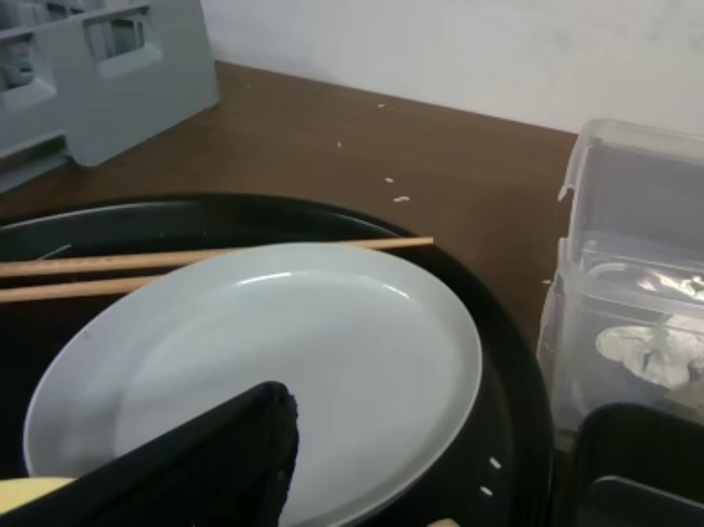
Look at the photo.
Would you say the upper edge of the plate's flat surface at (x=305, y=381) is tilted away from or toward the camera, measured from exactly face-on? away from the camera
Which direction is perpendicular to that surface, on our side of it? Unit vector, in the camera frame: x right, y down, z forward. x=-0.04, y=-0.78, z=-0.62
